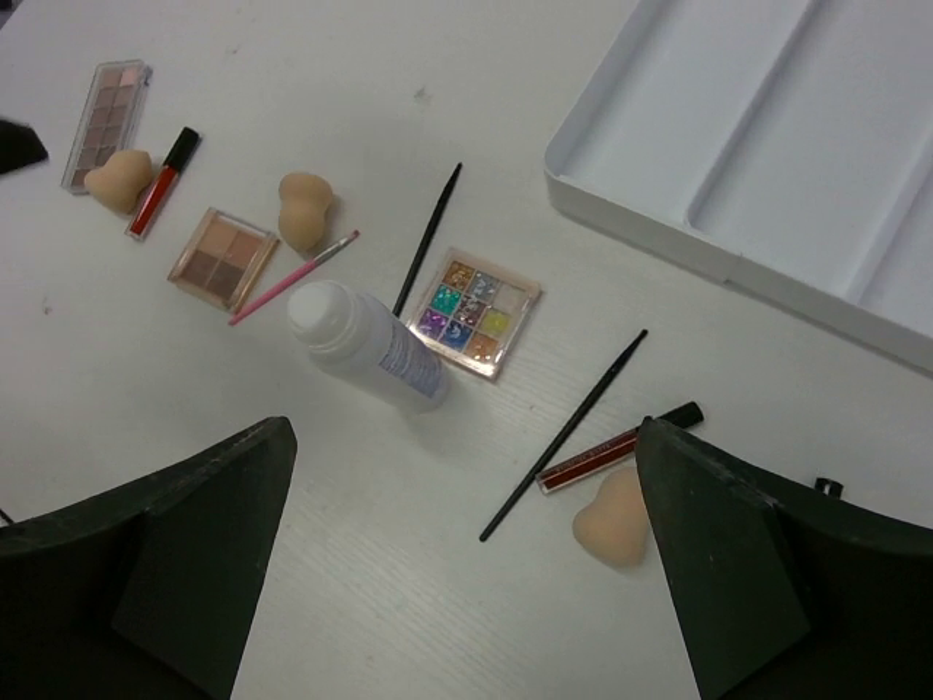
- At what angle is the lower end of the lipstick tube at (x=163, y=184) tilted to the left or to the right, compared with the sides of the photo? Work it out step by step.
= Ends: lower (x=133, y=238); upper (x=194, y=130)
Result: Left by 29 degrees.
